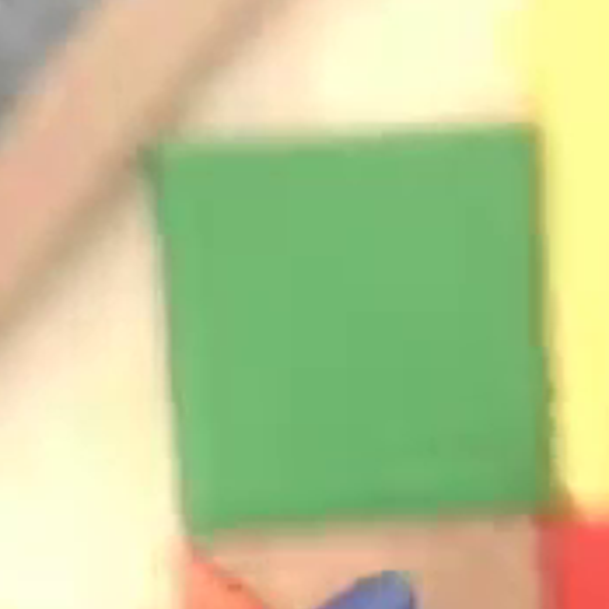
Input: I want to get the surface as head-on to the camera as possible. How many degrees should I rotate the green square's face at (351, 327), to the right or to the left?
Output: Turn it left by 13°.
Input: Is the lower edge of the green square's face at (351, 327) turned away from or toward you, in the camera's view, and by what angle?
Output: Toward by 3°.
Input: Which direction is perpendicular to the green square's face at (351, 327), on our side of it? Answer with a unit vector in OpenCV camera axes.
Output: [0.19, -0.07, -0.98]
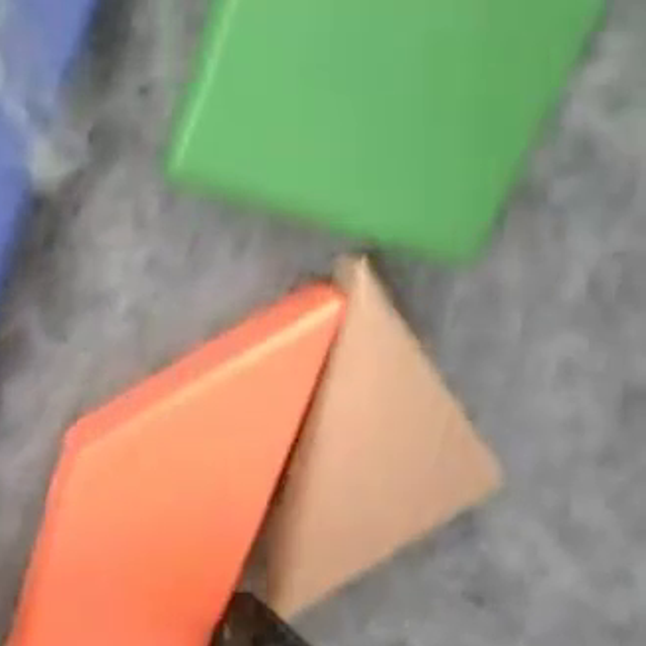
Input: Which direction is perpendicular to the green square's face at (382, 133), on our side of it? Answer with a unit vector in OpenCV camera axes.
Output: [0.34, 0.30, -0.89]
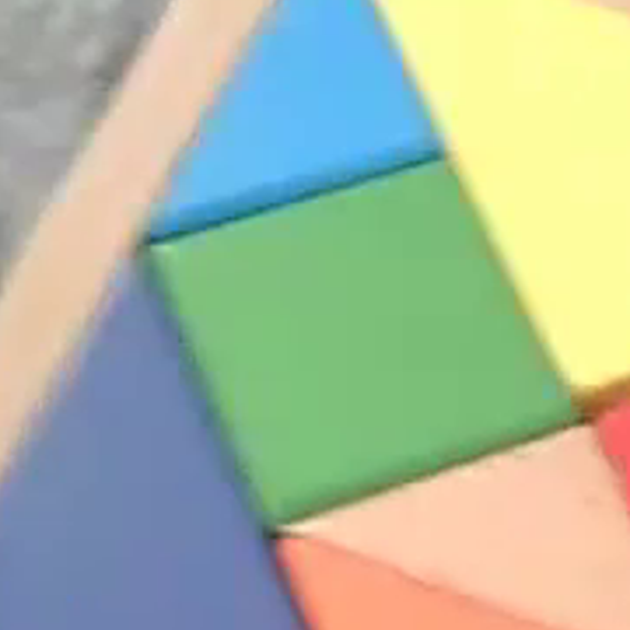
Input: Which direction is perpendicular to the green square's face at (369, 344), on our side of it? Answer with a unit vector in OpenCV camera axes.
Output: [-0.09, -0.57, -0.82]
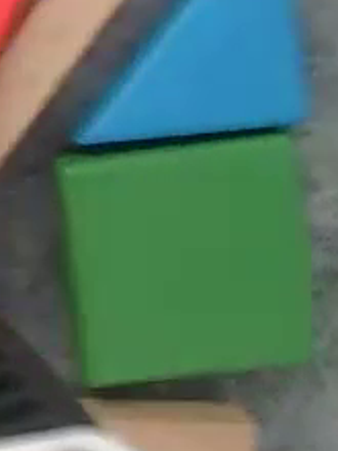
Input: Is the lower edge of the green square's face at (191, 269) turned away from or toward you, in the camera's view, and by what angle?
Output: Away by 18°.
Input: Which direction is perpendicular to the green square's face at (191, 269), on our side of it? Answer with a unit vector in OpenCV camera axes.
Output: [0.36, 0.25, -0.90]
